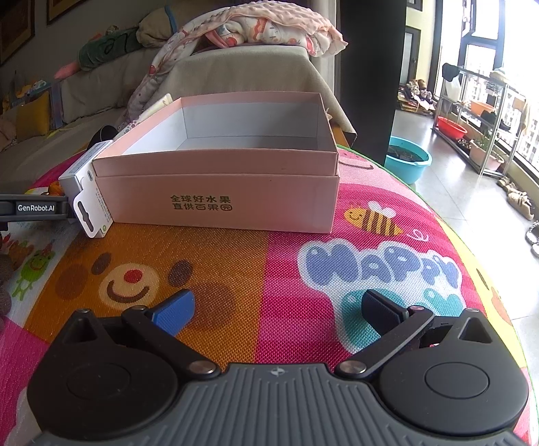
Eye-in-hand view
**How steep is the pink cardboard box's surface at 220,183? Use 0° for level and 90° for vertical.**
88 degrees

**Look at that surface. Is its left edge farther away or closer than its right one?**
farther away

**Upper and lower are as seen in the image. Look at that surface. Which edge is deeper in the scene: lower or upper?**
the lower edge

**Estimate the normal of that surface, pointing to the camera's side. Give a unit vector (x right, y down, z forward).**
x=-0.10, y=0.61, z=-0.78

